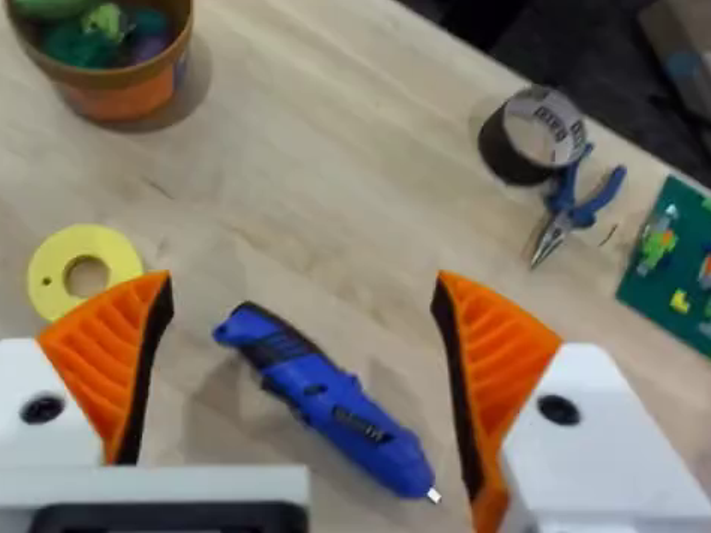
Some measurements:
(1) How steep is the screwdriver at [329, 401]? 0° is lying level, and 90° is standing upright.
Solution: 2°.
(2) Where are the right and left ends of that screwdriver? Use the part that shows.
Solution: [439, 501] and [231, 311]
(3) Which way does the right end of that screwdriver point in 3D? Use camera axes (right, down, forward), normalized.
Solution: [0.75, 0.66, 0.01]
